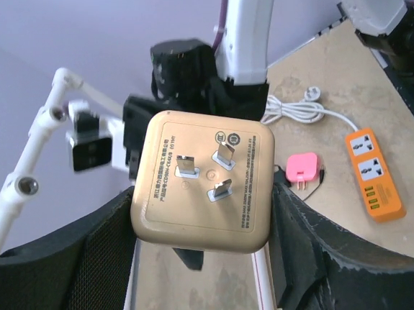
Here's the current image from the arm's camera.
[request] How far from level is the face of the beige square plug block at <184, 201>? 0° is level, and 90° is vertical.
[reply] 45 degrees
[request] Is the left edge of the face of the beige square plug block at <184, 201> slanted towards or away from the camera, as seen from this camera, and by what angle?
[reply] away from the camera by 5 degrees
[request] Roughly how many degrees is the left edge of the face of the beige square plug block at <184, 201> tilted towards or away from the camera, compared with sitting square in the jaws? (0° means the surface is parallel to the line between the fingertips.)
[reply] towards the camera by 2 degrees
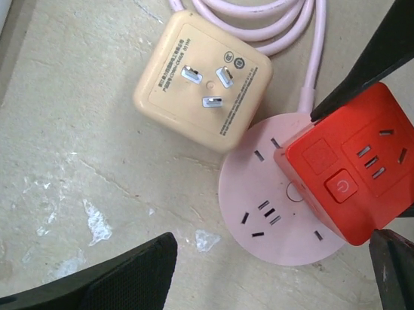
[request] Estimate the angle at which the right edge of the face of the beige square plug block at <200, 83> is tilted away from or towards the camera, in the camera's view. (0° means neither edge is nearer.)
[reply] towards the camera by 3 degrees
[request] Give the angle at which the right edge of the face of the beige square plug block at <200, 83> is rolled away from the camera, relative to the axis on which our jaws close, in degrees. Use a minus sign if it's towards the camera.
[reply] 12
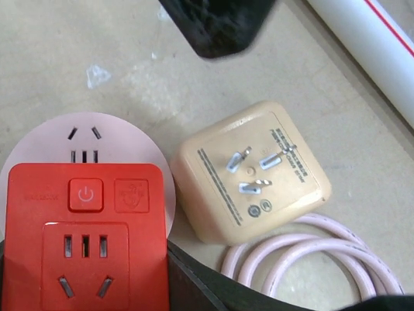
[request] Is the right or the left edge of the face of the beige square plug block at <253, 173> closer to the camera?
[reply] the left edge
